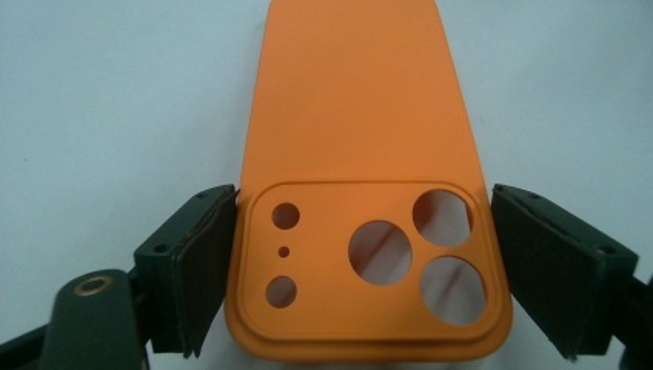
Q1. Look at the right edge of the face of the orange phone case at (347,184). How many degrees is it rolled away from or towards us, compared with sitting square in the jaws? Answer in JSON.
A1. {"direction": "towards", "degrees": 1}

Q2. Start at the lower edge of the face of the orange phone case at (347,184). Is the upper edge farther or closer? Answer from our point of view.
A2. farther

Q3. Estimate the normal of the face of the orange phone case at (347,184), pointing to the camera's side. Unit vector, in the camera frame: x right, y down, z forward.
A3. [-0.02, -0.49, -0.87]

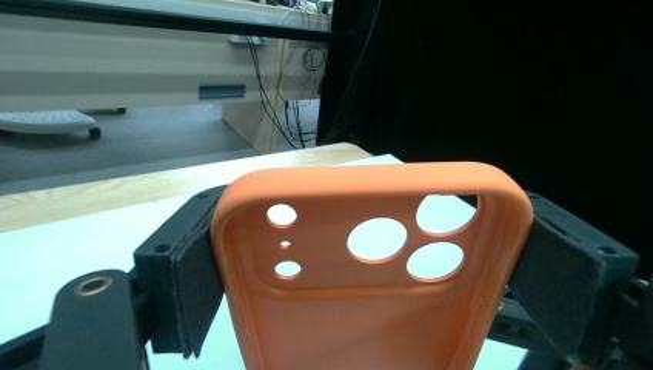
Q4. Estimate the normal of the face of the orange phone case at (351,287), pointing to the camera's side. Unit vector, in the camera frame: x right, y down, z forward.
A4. [0.02, 0.47, -0.88]

